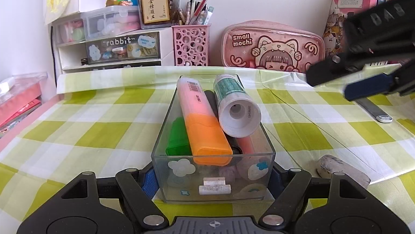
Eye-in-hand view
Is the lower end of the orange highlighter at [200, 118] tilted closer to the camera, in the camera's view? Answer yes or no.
Yes
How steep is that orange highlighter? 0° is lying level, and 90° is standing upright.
7°
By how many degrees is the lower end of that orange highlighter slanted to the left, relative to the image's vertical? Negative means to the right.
-22
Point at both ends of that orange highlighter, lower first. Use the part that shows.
[217, 161] and [183, 75]
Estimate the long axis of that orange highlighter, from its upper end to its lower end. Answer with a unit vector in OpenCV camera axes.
[0.26, 0.57, -0.78]
